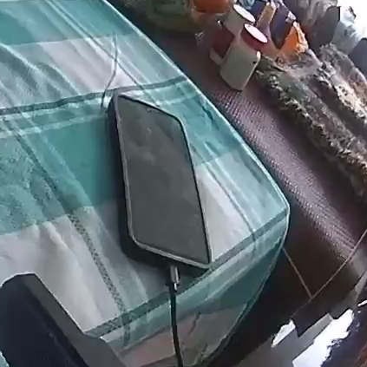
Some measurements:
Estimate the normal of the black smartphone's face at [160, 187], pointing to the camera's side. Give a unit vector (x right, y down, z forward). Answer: (0.55, -0.64, -0.53)
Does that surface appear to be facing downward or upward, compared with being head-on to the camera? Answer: Upward.
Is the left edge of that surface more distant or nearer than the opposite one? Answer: Nearer.
